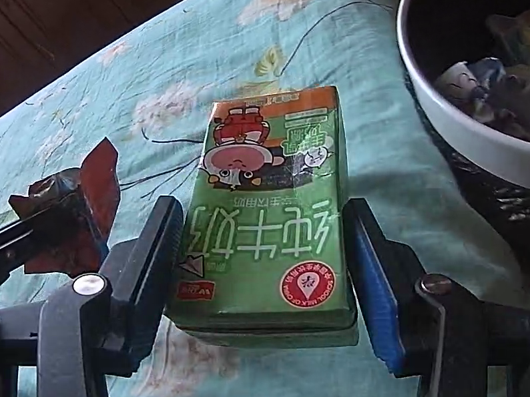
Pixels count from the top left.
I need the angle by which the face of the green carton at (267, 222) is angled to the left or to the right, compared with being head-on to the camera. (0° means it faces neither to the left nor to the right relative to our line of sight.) Left by 14°
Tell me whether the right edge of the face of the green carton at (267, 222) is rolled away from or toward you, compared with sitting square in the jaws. Toward
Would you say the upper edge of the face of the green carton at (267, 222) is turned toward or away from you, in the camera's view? Away
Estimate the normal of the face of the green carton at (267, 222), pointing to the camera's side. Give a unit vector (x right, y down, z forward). (-0.21, -0.53, -0.82)
